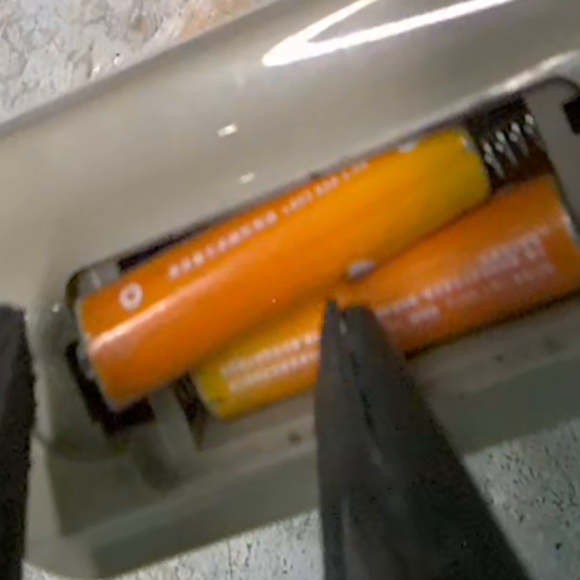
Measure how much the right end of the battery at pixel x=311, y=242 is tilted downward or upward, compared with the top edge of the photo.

27 degrees up

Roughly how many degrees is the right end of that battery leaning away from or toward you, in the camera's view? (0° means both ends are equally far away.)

10 degrees toward

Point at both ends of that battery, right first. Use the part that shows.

x=533, y=128 and x=84, y=357

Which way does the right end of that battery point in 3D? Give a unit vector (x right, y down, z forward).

(0.89, -0.40, -0.20)

